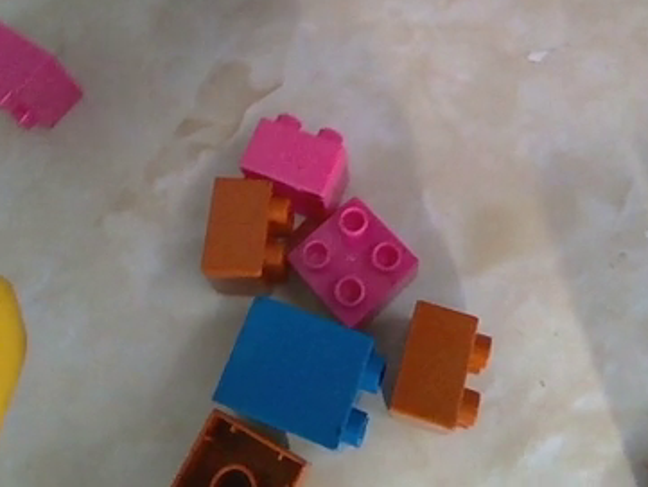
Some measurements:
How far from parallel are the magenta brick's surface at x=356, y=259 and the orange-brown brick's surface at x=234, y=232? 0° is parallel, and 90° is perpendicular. 2 degrees
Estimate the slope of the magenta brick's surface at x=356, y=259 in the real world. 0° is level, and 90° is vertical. 1 degree
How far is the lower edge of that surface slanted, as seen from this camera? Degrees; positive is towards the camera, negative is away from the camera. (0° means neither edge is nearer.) 15
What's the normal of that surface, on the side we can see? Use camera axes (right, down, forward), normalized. x=-0.11, y=-0.28, z=-0.95
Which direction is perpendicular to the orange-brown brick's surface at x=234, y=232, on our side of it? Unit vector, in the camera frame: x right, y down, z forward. x=-0.07, y=-0.26, z=-0.96
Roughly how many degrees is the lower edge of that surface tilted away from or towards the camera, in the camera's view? 17 degrees towards the camera
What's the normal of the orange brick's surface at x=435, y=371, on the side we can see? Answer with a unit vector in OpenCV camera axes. x=-0.10, y=-0.29, z=-0.95
